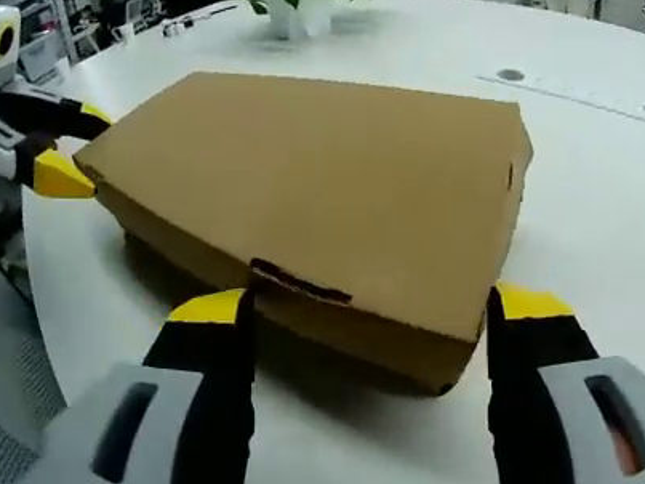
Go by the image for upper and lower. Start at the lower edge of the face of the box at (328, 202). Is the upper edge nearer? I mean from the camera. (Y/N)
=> N
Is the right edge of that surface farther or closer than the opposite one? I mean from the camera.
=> closer
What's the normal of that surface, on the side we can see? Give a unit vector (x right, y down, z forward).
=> [-0.20, -0.62, -0.76]
